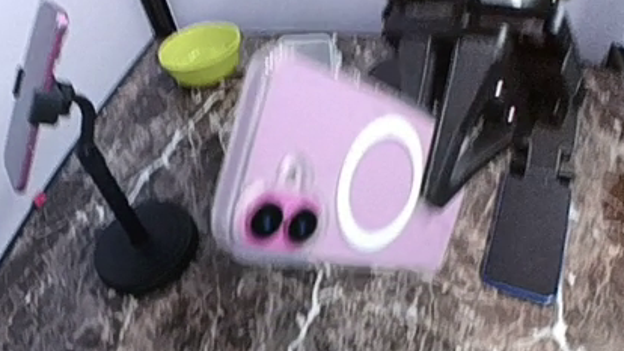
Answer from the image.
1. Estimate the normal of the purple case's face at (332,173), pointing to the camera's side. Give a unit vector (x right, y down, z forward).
[0.67, 0.19, -0.72]
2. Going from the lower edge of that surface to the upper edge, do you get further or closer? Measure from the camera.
closer
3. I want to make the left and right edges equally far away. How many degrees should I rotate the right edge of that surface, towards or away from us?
turn it towards us by 45°
